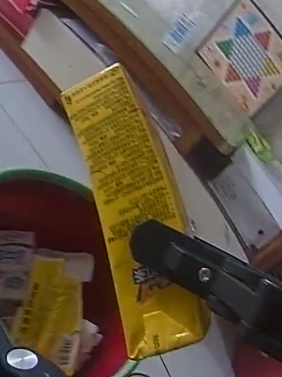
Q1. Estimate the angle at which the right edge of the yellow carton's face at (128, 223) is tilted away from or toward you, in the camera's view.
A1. toward me by 10°

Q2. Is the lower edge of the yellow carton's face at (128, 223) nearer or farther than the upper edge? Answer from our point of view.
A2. nearer

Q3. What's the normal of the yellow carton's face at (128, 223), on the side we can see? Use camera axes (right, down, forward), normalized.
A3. (-0.14, -0.22, -0.96)

